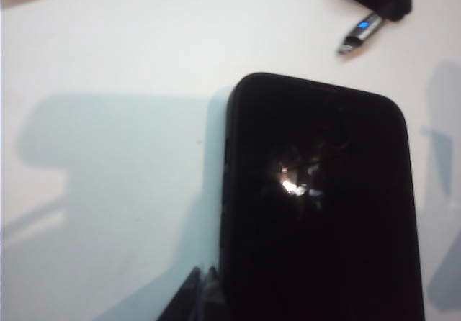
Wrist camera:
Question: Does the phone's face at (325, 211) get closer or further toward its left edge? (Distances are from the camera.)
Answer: Closer.

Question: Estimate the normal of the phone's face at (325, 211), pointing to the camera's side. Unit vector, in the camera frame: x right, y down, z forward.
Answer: x=0.27, y=-0.18, z=-0.94

